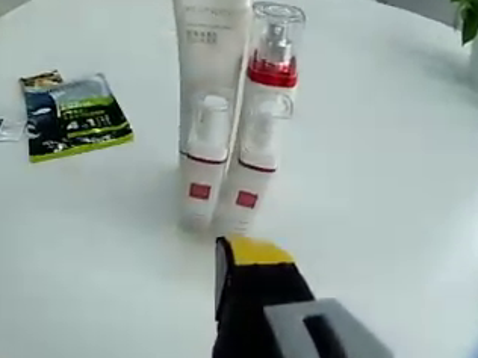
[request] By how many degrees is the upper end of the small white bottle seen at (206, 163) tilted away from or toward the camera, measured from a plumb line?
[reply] 5 deg away
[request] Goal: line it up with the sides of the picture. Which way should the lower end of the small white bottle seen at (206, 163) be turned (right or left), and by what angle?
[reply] turn it 9 deg right
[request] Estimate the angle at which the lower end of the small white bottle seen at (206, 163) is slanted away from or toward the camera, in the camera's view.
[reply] 40 deg away
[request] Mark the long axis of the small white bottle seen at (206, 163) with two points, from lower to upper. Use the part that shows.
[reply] (193, 230) and (214, 95)
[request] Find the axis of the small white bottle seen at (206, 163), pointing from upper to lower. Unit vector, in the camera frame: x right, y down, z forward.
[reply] x=-0.18, y=0.75, z=0.64
